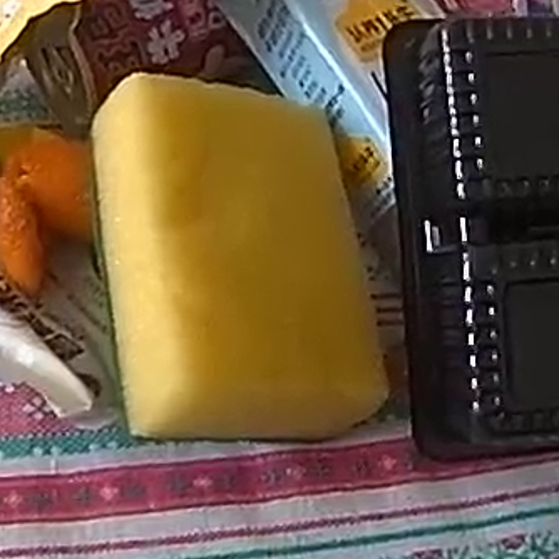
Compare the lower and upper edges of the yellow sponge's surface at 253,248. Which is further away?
the upper edge
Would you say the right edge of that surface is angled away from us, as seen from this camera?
yes
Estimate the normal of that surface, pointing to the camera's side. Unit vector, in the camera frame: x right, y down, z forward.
(0.44, -0.36, -0.82)
